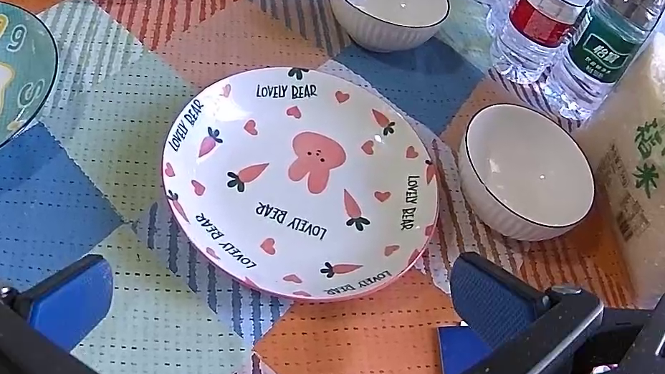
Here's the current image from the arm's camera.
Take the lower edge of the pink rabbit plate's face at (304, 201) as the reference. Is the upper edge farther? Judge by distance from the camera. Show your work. Normal (right, down, forward): [0.24, -0.56, -0.80]
Result: yes
